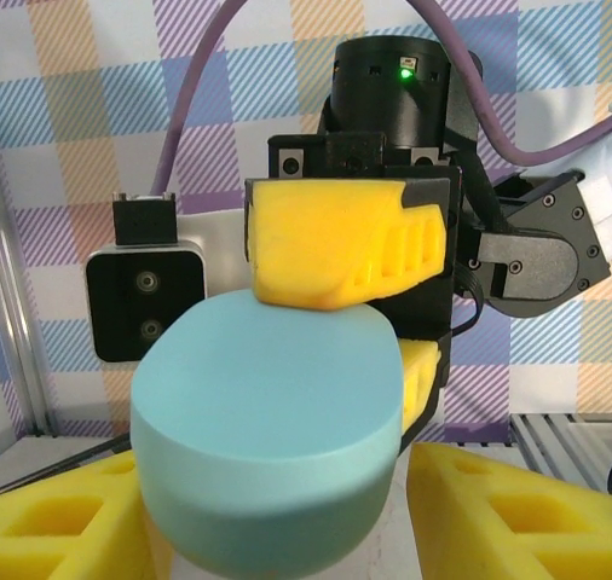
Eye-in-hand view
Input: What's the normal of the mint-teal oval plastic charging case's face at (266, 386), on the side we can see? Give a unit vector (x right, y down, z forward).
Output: x=0.07, y=-0.92, z=-0.39
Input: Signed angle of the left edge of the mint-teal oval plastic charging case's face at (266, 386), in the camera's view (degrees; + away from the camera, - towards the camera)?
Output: -3
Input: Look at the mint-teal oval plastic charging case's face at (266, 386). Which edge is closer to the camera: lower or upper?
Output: Lower.
